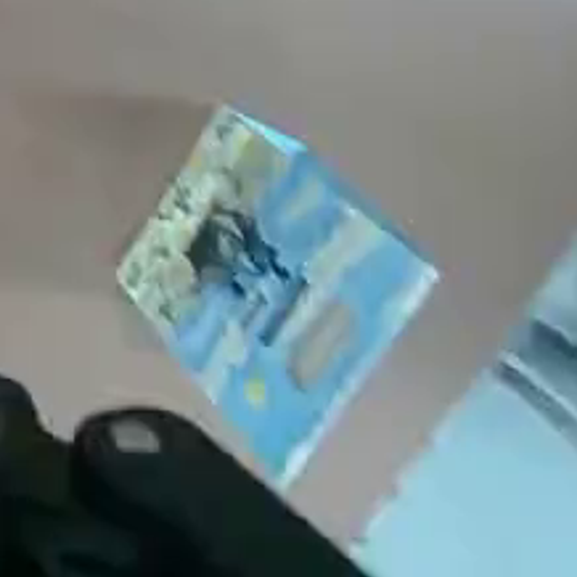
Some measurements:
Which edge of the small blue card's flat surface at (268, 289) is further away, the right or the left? left
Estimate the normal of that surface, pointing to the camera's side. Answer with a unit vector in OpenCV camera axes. [-0.65, -0.24, -0.72]
